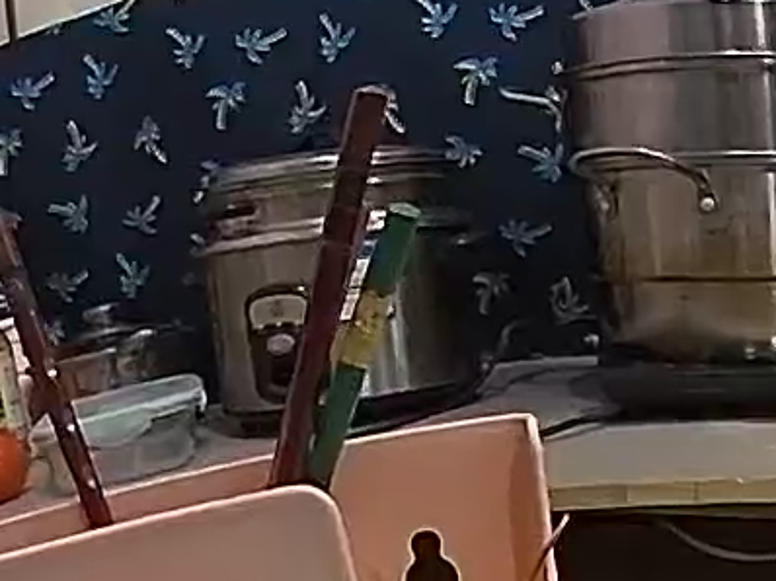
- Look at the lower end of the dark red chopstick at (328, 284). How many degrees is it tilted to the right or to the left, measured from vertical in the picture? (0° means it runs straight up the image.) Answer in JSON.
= {"direction": "left", "degrees": 12}
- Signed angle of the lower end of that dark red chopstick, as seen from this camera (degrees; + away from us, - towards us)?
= 4
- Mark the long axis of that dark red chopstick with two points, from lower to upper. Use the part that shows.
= (288, 486) and (375, 86)
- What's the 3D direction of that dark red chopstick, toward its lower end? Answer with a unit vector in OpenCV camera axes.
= [-0.19, 0.98, 0.06]
